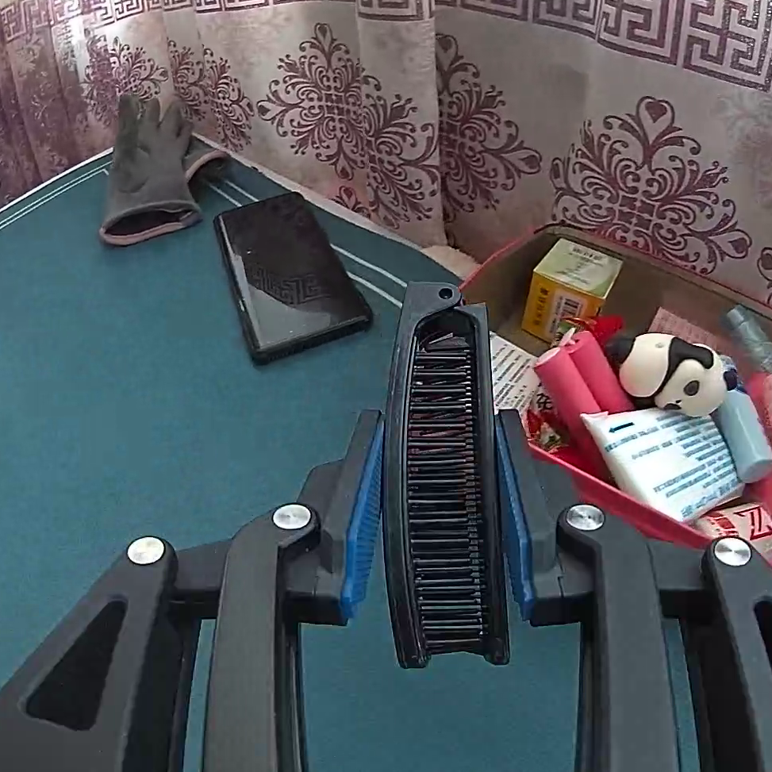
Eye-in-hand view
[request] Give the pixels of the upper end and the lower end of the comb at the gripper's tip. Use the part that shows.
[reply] (438, 282) and (445, 668)
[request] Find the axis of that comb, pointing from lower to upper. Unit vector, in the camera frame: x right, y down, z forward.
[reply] (0.05, -0.88, 0.47)
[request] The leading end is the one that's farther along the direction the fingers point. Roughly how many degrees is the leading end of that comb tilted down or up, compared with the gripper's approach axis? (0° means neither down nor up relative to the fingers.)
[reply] 36° up
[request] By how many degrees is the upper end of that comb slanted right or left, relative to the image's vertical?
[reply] 1° left
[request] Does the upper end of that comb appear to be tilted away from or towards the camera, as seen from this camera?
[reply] away
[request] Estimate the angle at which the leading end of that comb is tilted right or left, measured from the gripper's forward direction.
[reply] 1° left
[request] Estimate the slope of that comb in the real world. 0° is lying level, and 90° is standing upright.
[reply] 8°
